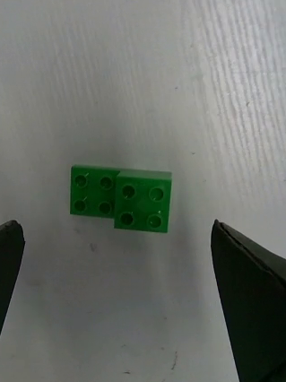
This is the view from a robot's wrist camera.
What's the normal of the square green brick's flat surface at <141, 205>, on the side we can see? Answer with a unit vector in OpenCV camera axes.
[-0.02, 0.19, -0.98]
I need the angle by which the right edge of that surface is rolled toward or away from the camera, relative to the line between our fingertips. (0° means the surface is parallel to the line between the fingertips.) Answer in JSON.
{"direction": "toward", "degrees": 3}
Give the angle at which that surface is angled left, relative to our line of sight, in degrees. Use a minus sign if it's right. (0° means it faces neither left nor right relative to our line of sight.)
2
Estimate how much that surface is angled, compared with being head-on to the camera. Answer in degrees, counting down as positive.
14
